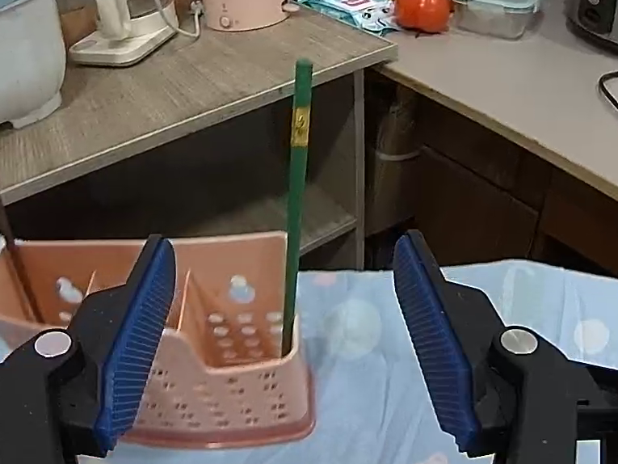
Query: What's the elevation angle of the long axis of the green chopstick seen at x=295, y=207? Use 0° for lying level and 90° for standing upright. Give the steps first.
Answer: Ends: lower x=285, y=355; upper x=304, y=58
Axis, upper to lower (right, down, forward): x=-0.06, y=0.87, z=0.48
Up: x=-0.06, y=-0.68, z=-0.73
Result: 71 deg.
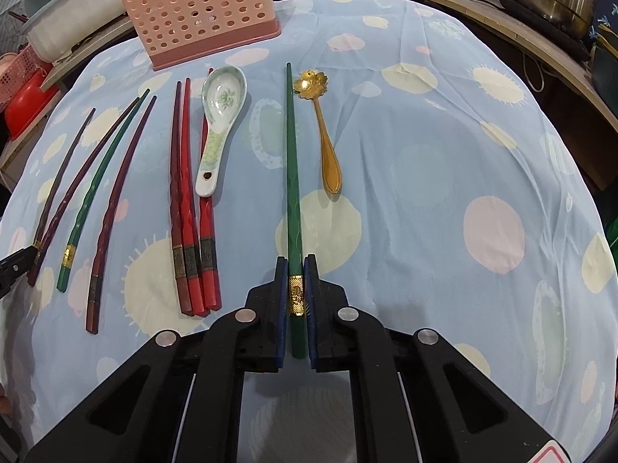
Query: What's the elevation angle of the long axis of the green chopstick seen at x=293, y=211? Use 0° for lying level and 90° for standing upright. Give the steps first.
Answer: Ends: upper x=288, y=62; lower x=299, y=359
Axis, lower to upper (right, down, forward): x=-0.06, y=-0.89, z=0.45
Up: x=-0.09, y=-0.40, z=-0.91
Result: 2 deg.
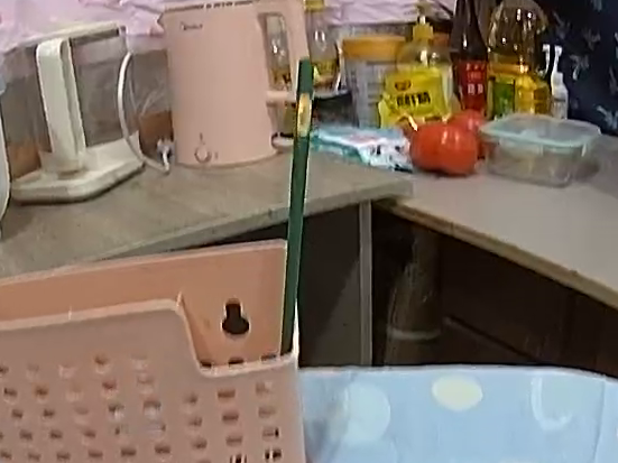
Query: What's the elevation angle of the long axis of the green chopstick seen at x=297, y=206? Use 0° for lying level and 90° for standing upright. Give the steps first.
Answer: Ends: lower x=286, y=355; upper x=307, y=58
Axis, upper to lower (right, down, forward): x=-0.08, y=0.99, z=0.14
Up: x=-0.08, y=-0.93, z=-0.35
Result: 74 deg.
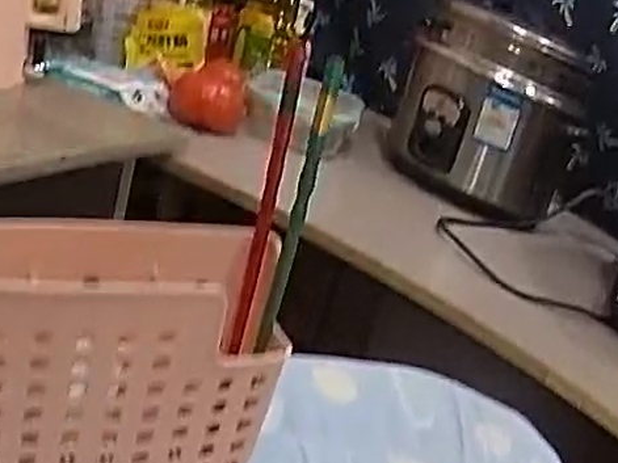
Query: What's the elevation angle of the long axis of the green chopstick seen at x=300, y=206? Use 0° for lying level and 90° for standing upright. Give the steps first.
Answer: Ends: upper x=336, y=57; lower x=258, y=355
Axis, lower to upper (right, down, forward): x=0.29, y=-0.96, z=-0.07
Up: x=0.29, y=-0.88, z=-0.37
Result: 73 deg.
